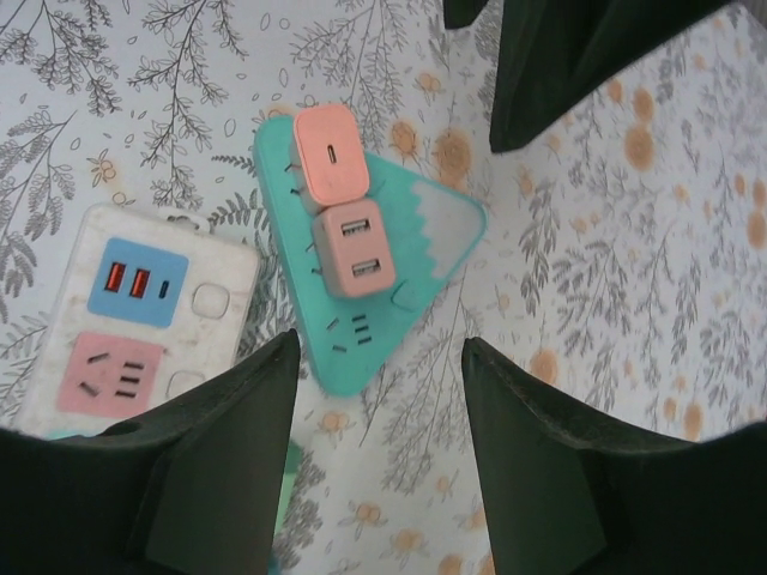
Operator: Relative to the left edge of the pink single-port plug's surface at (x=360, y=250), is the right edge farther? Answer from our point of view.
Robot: yes
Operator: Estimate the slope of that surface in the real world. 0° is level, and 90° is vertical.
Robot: 11 deg
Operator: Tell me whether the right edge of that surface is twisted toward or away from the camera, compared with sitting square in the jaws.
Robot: away
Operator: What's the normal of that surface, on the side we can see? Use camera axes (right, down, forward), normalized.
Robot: (0.28, 0.06, -0.96)
